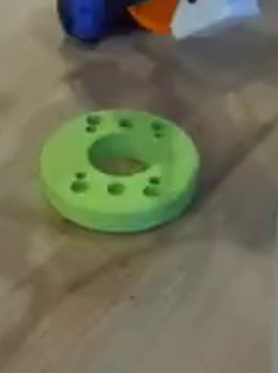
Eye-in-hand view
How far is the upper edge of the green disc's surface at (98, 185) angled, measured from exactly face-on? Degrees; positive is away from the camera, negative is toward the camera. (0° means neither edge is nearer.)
46
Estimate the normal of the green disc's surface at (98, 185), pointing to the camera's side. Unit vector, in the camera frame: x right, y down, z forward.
[0.01, -0.72, -0.70]
